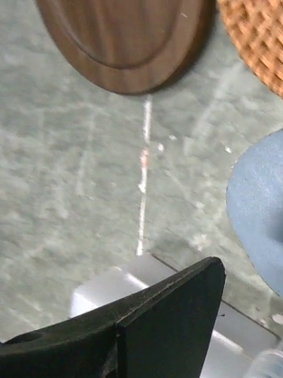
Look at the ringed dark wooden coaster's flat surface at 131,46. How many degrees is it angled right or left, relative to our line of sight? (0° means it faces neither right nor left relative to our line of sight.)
46 degrees left

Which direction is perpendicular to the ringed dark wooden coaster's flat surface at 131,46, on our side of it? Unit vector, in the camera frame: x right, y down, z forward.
x=-0.71, y=0.24, z=-0.66

